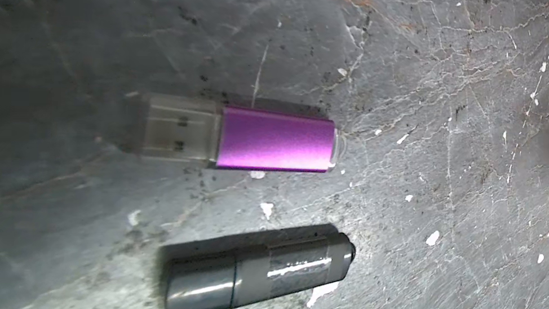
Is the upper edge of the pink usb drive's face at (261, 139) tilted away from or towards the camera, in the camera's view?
Towards
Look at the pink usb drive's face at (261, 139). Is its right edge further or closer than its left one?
Further
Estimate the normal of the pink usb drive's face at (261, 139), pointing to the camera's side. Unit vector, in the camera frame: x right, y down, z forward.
[0.35, 0.19, -0.92]
